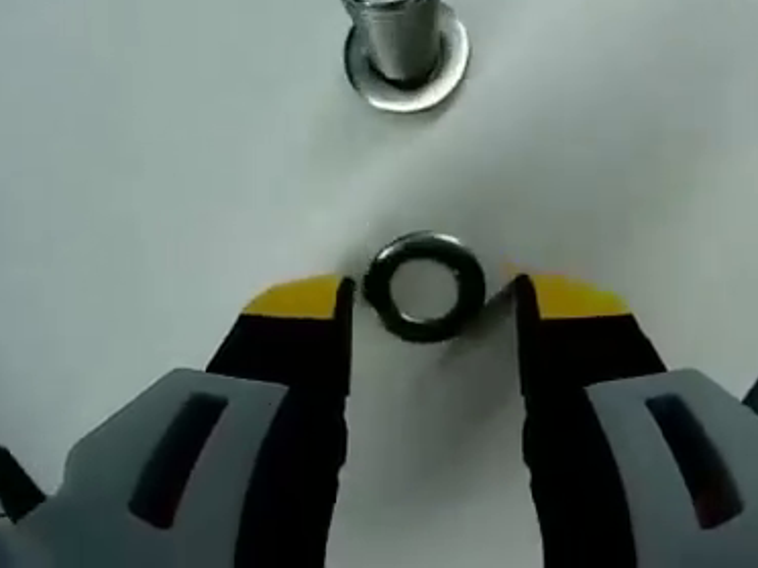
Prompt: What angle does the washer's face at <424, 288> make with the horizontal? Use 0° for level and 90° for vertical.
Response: 0 deg

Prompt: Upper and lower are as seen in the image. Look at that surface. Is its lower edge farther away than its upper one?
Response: yes

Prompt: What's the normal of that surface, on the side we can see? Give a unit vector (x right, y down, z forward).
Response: (-0.13, 0.23, -0.96)

